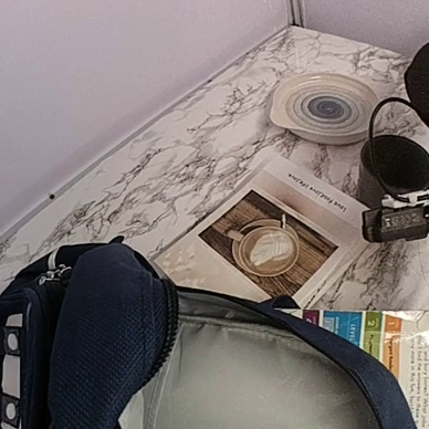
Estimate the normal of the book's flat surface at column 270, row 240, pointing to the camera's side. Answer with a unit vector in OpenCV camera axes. x=-0.17, y=-0.64, z=-0.75
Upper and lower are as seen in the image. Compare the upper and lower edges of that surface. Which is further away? upper
